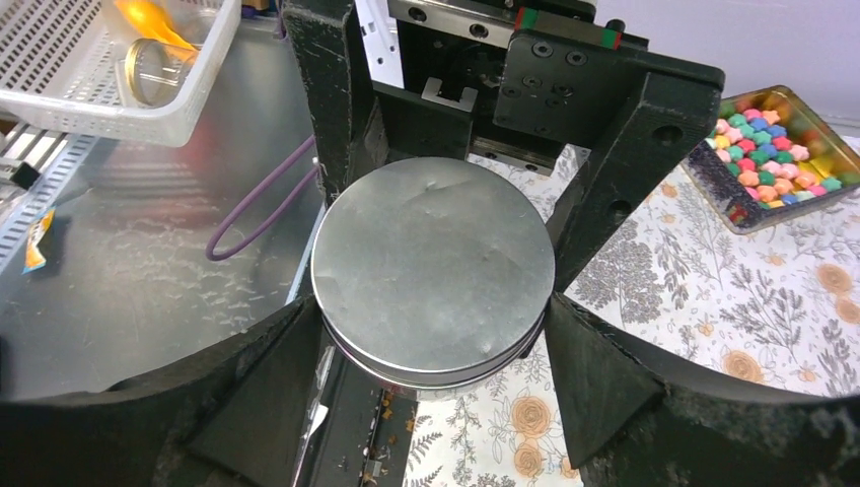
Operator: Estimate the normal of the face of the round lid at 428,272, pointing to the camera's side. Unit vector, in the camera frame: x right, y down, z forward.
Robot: (0.05, -0.50, -0.86)
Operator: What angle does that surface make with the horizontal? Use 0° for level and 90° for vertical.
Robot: 3°
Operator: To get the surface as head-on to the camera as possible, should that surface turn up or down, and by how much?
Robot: Turn it 27° down
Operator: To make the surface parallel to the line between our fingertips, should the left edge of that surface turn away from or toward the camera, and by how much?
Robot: Turn it 4° away from the camera
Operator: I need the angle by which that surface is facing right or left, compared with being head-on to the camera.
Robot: 3° right
